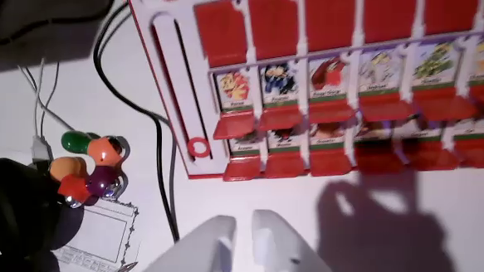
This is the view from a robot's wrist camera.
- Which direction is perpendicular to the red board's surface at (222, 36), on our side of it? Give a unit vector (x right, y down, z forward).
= [-0.09, 0.48, -0.87]
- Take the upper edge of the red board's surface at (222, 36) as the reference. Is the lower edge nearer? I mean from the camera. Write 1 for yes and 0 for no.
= 0
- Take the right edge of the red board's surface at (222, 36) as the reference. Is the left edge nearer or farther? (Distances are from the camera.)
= farther
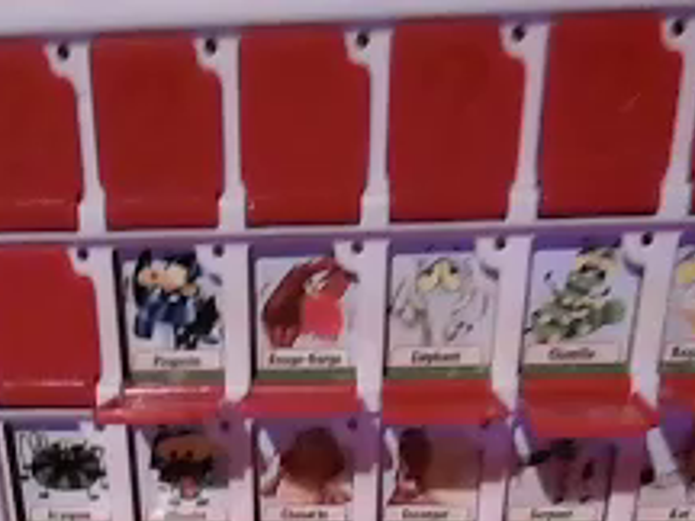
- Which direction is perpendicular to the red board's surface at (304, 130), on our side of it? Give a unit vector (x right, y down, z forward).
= [0.00, 0.20, -0.98]
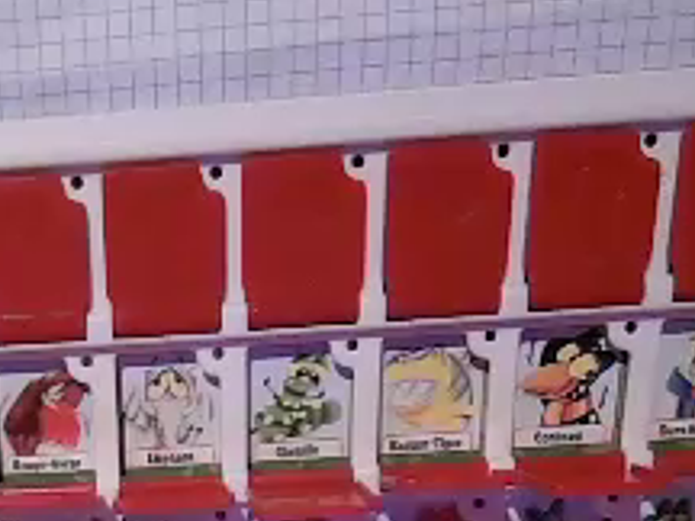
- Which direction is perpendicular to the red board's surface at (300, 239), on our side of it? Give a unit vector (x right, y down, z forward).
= [0.16, 0.07, -0.98]
